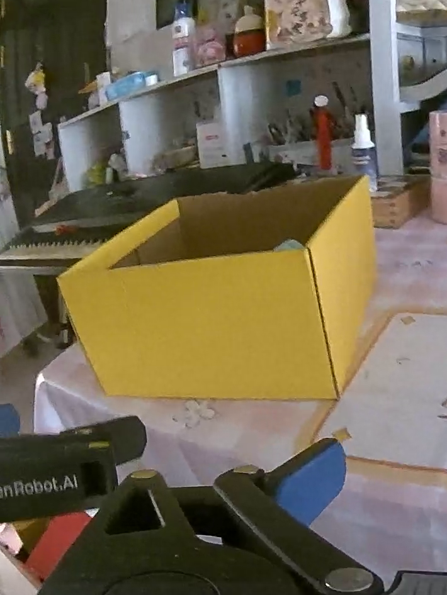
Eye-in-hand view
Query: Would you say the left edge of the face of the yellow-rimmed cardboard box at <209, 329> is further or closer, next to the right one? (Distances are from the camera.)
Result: further
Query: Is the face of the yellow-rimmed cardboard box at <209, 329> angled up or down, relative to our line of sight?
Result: down
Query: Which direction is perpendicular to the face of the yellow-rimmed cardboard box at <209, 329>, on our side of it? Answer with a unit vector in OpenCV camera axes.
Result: x=-0.40, y=0.47, z=-0.79
